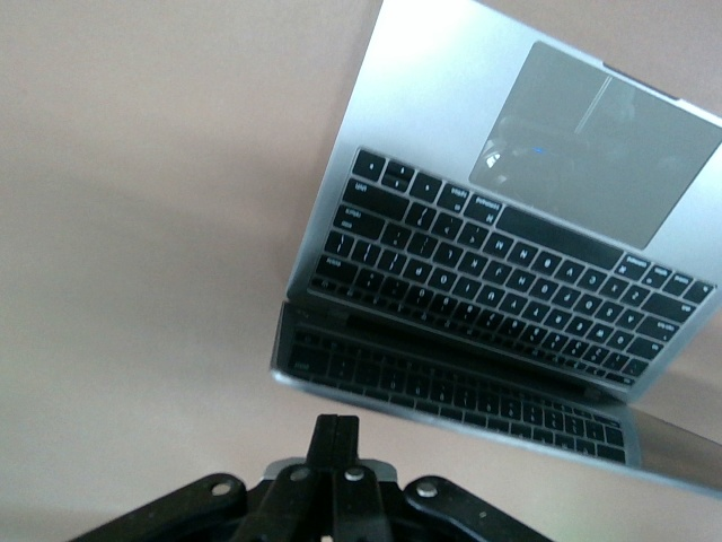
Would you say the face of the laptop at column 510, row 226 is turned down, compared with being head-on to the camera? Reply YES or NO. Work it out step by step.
Normal (right, down, forward): (0.01, 0.45, -0.89)
Result: YES
